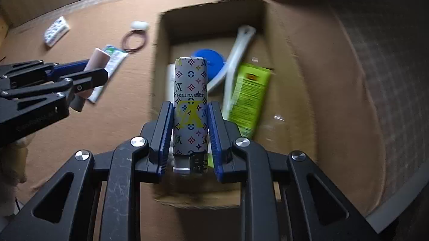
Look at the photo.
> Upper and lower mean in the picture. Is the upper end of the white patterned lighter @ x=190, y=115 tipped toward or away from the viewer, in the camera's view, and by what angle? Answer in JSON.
{"direction": "toward", "degrees": 1}
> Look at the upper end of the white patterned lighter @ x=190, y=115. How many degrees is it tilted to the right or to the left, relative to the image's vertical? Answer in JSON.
{"direction": "left", "degrees": 1}
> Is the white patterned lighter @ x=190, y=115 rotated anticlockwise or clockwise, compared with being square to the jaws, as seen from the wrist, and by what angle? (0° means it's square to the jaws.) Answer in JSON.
{"direction": "anticlockwise", "degrees": 2}
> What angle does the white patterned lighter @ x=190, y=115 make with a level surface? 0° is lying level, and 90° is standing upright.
15°
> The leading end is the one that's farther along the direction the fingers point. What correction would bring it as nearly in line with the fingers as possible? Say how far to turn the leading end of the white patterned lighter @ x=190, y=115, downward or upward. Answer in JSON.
{"turn": "down", "degrees": 58}
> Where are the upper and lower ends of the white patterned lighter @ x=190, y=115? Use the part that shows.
x=189, y=57 and x=191, y=173
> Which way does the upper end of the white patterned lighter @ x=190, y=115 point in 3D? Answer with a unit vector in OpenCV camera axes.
x=-0.04, y=-1.00, z=-0.04
